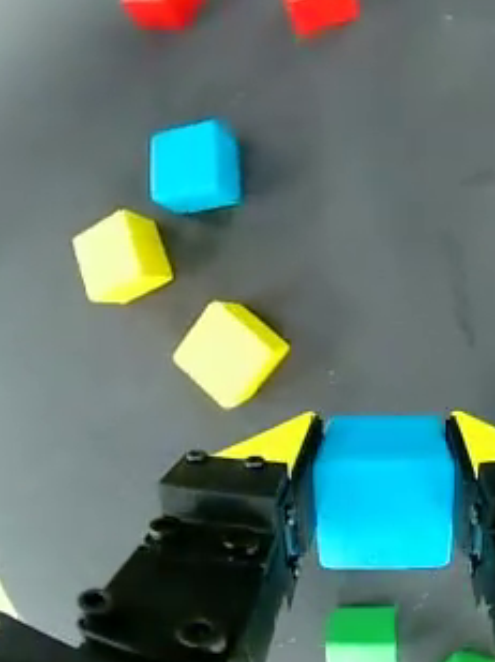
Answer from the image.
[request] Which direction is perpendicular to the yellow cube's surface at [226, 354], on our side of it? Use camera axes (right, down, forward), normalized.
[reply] x=-0.30, y=0.03, z=-0.95
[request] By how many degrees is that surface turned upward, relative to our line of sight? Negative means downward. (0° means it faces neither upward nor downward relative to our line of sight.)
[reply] -5
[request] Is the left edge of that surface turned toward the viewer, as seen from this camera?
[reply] No.
